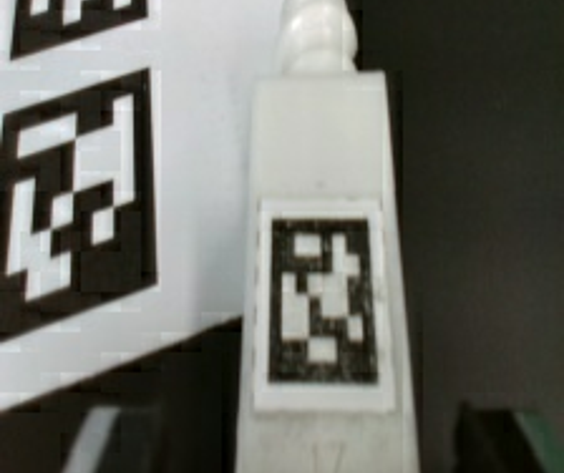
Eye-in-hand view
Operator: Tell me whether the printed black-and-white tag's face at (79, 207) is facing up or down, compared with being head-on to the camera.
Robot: up
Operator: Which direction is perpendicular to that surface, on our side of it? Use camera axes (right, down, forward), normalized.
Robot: x=-0.03, y=-0.52, z=-0.85
